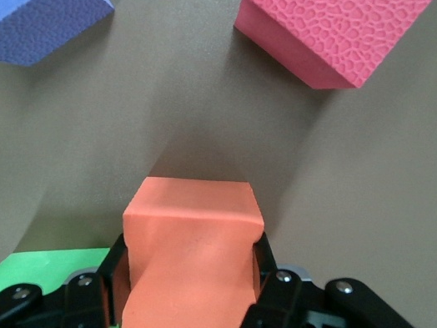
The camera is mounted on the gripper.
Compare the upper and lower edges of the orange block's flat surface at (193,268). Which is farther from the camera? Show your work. Normal (right, down, forward): [0.05, 0.19, -0.98]
Result: Lower.
